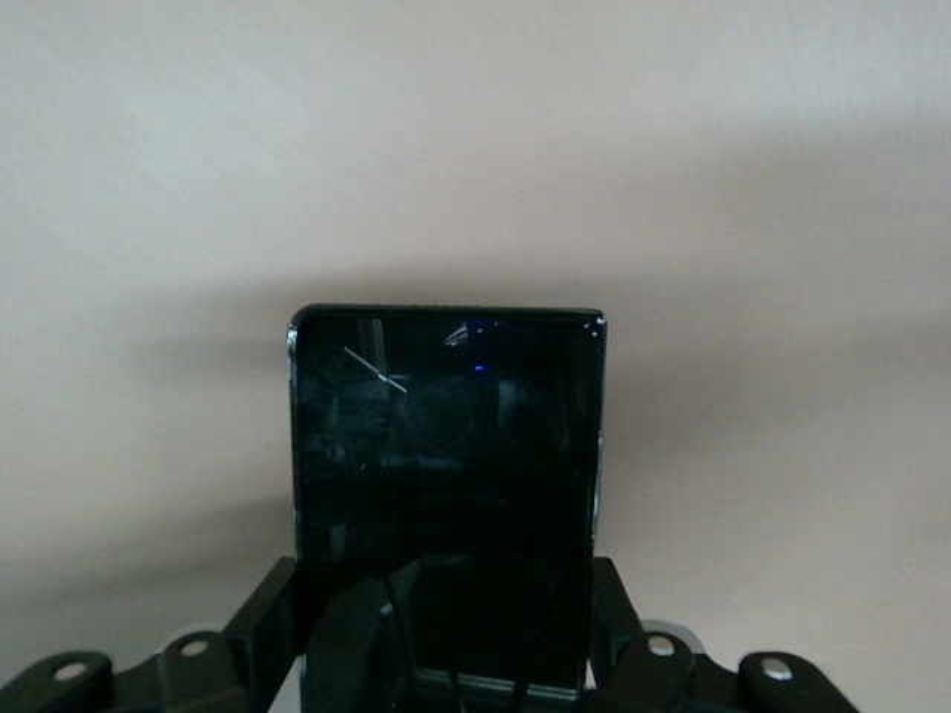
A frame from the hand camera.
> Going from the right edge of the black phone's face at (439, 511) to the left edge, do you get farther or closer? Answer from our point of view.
farther
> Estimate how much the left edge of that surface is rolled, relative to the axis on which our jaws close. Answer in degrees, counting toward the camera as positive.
-5
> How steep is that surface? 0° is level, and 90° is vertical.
20°
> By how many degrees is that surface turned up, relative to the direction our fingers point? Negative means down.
-2
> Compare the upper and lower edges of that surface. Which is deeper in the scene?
the lower edge
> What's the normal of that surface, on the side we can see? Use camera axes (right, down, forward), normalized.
(-0.10, 0.11, -0.99)
